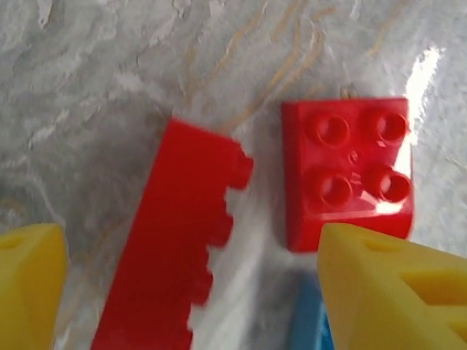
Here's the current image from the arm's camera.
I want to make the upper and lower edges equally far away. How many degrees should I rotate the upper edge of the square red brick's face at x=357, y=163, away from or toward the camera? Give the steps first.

Normal (right, down, forward): [0.10, 0.16, -0.98]
Result: Turn it away from the camera by 8°

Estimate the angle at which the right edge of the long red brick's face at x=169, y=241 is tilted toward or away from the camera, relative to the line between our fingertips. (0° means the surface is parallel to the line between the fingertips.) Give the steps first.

Normal (right, down, forward): [0.15, 0.20, -0.97]
Line between the fingertips: [1.00, -0.01, 0.09]
Result: Away by 3°

